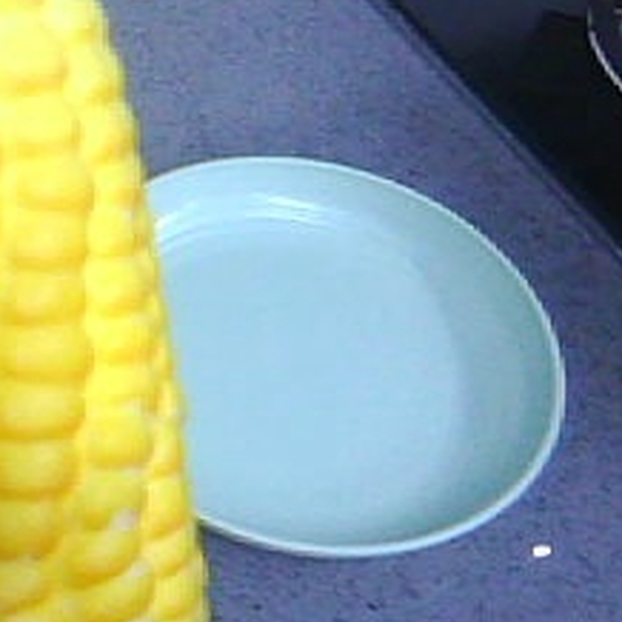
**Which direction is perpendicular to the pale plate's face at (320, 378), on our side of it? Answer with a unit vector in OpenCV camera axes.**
[0.22, -0.63, -0.74]

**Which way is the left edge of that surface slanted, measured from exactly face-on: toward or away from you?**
Toward.

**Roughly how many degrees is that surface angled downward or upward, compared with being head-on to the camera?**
Up by 38°.

